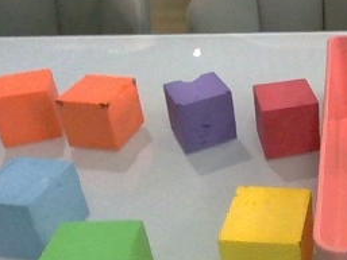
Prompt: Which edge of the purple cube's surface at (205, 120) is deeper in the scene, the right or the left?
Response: Right

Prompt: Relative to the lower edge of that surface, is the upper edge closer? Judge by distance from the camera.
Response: Yes

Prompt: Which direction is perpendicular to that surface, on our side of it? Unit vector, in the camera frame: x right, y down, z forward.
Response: [0.31, 0.48, -0.82]

